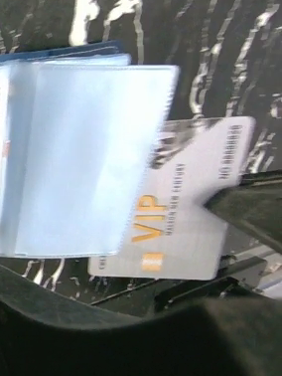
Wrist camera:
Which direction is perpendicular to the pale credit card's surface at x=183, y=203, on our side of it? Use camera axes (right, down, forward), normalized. [0.23, 0.52, -0.82]
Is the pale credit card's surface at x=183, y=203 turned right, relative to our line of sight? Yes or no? Yes.
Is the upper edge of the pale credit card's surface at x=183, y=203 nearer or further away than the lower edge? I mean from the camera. Nearer.
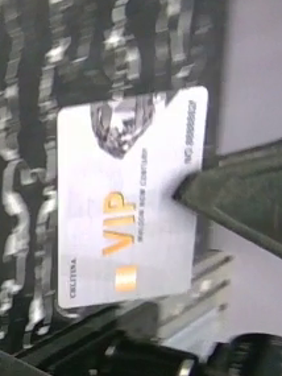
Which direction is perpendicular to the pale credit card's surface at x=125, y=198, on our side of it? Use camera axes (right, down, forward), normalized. [0.42, 0.29, -0.86]
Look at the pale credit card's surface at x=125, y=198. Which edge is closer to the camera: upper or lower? The upper edge.
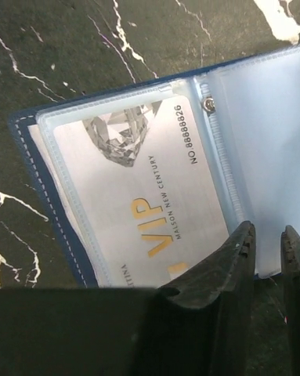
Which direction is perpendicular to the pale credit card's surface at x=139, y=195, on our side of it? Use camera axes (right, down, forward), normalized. [-0.18, 0.23, -0.96]
